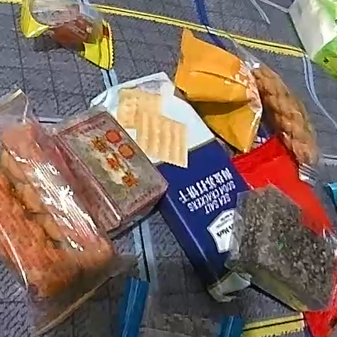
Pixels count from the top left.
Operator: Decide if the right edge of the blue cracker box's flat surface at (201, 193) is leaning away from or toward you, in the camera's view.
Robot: Away.
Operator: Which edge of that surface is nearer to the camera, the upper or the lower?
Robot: Lower.
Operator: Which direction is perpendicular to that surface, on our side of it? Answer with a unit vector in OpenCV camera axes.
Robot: [0.41, -0.51, -0.76]
